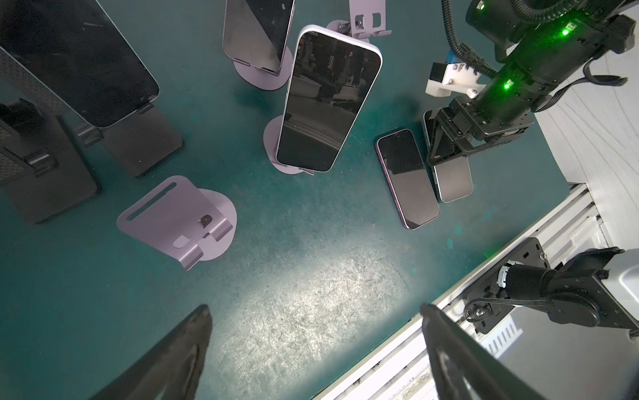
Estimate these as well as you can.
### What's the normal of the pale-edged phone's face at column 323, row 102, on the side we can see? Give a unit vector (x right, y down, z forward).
(0.00, 0.84, -0.55)

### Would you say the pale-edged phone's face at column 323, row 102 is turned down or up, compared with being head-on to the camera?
Down

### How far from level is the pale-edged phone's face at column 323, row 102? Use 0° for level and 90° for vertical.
64 degrees

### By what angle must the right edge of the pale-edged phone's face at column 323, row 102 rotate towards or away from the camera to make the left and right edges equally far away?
Turn it 1 degree towards the camera

